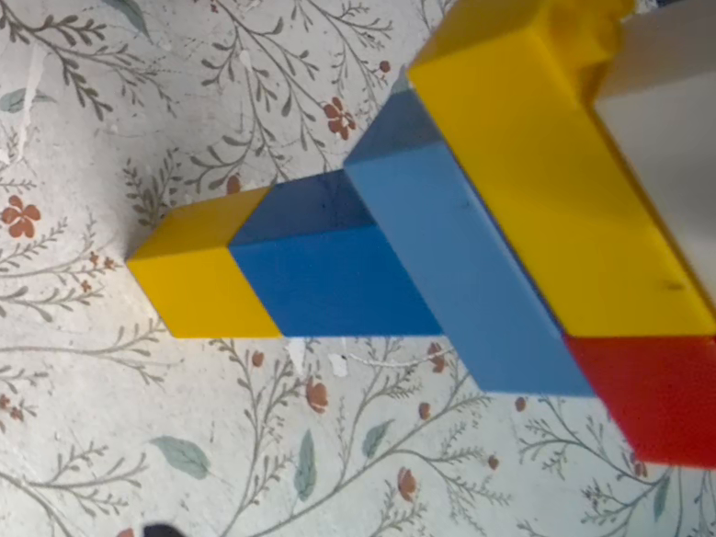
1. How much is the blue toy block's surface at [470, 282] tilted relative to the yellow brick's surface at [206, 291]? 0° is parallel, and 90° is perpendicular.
5°
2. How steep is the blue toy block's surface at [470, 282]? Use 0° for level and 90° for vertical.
87°
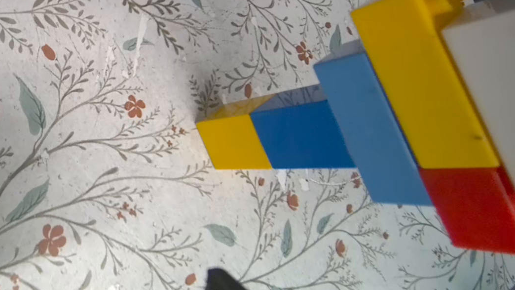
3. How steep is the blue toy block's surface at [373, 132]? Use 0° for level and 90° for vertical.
89°
